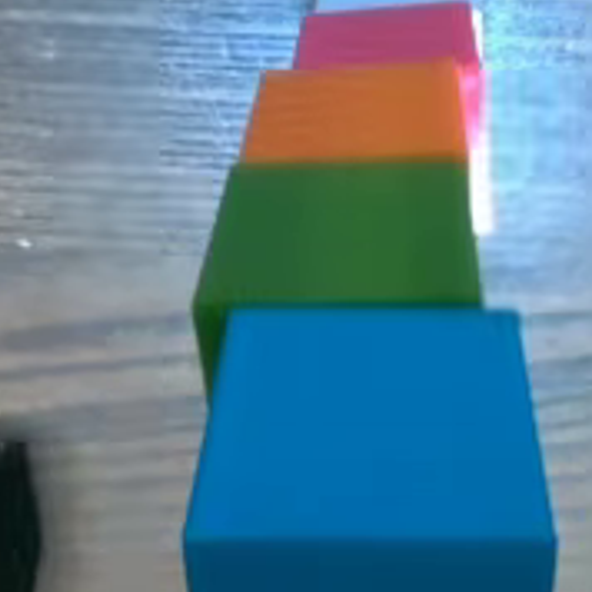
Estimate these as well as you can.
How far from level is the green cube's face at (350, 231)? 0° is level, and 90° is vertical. 84°
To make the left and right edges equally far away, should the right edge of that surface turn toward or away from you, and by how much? turn it 8° away from me
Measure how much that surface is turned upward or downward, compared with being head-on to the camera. 53° up
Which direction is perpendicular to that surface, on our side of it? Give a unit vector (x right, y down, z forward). x=-0.11, y=-0.76, z=-0.64
